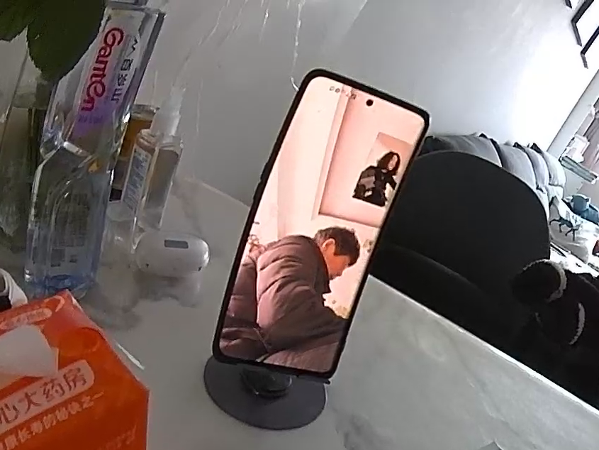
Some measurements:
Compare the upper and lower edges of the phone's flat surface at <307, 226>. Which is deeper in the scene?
lower
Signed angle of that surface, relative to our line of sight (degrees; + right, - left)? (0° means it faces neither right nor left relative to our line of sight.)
11
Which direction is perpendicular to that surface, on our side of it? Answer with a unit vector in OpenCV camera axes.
x=0.18, y=0.14, z=-0.97
